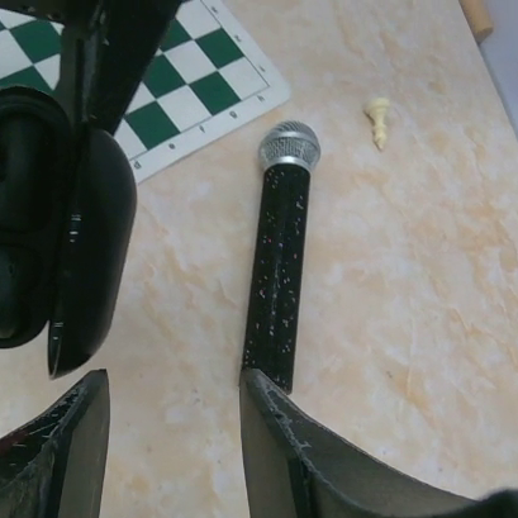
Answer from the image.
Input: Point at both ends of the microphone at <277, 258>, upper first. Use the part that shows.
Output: <291, 121> and <264, 389>
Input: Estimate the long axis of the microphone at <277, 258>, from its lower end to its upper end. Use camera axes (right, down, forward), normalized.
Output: (0.10, -0.91, 0.39)
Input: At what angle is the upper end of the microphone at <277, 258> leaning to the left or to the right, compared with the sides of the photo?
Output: 6 deg to the right
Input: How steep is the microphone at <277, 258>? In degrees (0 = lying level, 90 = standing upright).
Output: 3 deg
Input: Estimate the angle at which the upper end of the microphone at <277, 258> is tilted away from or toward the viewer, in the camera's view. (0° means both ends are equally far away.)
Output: 25 deg away from the viewer
